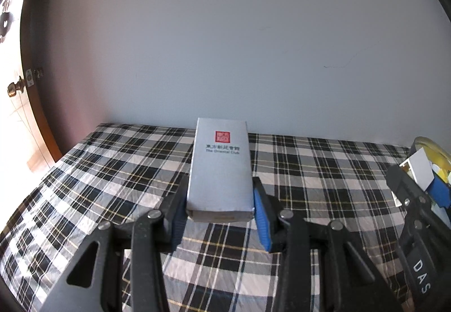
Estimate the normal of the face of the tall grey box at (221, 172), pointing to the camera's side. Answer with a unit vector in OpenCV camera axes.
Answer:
x=0.10, y=-0.57, z=-0.81
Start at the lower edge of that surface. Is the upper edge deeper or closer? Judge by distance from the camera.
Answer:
Deeper
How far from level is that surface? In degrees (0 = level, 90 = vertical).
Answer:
18°
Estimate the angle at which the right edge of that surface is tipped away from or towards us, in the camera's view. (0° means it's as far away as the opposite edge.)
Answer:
6° away
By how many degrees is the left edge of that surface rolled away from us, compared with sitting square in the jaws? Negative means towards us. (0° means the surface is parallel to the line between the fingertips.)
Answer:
-4
